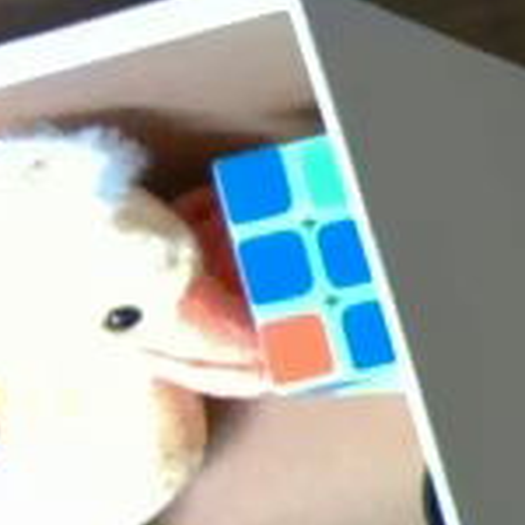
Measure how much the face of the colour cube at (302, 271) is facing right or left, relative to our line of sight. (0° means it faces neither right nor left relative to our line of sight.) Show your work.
Normal (right, down, forward): [-0.53, -0.06, -0.84]
Result: 31° left
